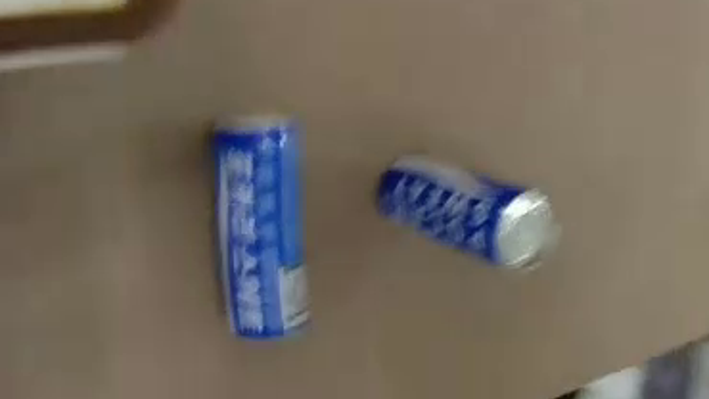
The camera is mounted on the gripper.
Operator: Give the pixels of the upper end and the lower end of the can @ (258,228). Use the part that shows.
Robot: (253,116) and (269,339)
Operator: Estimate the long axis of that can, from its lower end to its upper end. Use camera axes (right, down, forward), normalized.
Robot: [-0.03, -0.98, -0.21]
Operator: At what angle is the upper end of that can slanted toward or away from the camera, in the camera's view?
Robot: toward the camera by 14 deg
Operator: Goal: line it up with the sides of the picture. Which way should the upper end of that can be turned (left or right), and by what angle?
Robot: turn it right by 4 deg
